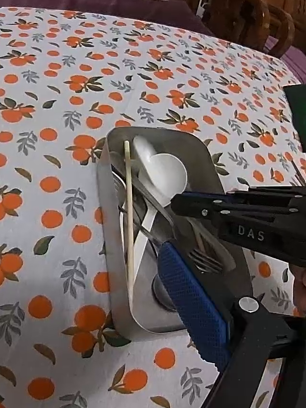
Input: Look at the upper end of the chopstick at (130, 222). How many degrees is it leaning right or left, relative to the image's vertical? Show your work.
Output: Ends: upper (126, 140); lower (129, 304)
Result: 1 deg left
